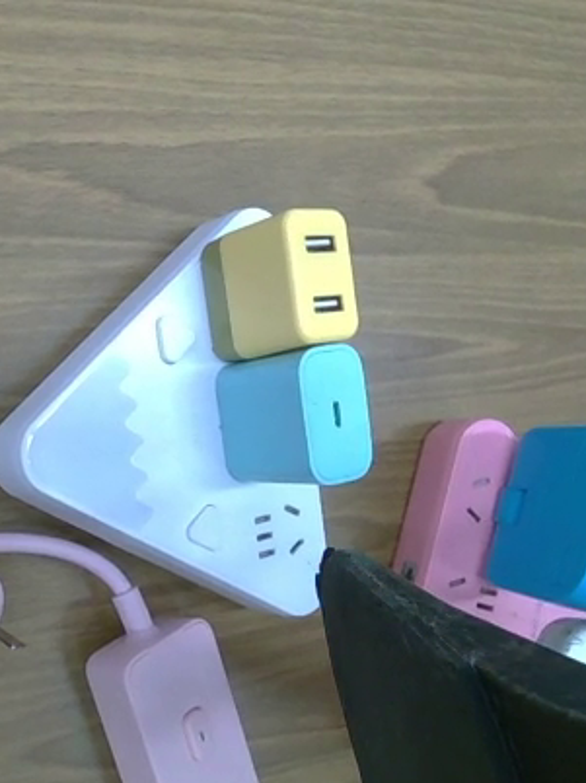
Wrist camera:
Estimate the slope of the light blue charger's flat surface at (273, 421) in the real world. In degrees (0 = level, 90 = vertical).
75 deg
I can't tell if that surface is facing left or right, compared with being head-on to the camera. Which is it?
left
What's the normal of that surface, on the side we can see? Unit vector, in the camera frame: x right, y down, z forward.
x=-0.71, y=0.11, z=-0.70
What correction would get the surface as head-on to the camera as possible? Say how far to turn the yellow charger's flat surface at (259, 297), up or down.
turn it 5 deg up
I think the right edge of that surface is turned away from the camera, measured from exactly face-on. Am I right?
no
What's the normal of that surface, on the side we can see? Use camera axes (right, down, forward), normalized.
x=-0.72, y=0.13, z=-0.68
